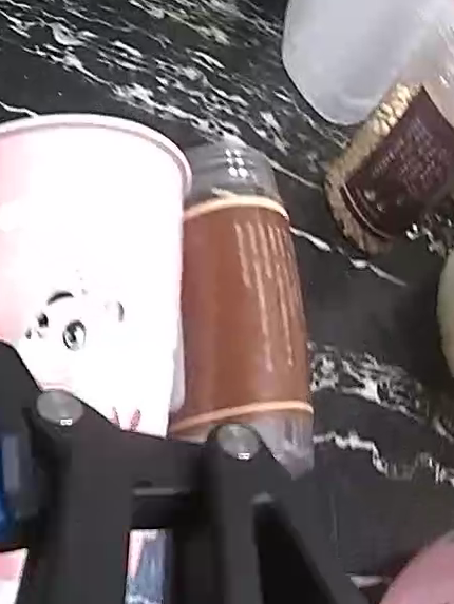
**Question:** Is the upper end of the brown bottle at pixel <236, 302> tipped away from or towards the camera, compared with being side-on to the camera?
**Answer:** Away

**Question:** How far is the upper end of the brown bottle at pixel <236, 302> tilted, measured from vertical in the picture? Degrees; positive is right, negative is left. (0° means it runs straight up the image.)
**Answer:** 0

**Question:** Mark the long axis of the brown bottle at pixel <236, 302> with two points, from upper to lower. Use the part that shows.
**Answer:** <226, 137> and <225, 467>

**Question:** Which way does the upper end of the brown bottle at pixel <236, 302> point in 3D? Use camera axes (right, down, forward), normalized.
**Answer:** x=-0.04, y=-0.89, z=0.46

